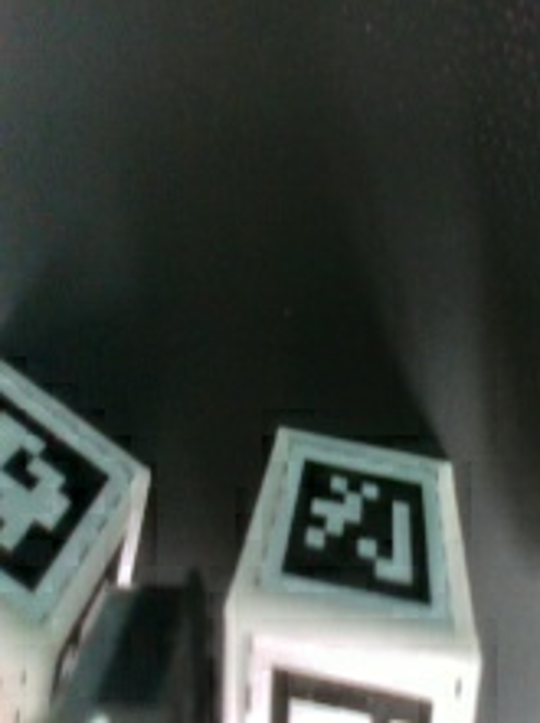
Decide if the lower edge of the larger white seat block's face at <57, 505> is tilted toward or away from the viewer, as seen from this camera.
toward
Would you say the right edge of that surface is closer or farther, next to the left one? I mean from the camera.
farther
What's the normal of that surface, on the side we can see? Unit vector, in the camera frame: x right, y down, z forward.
[0.36, -0.81, -0.46]
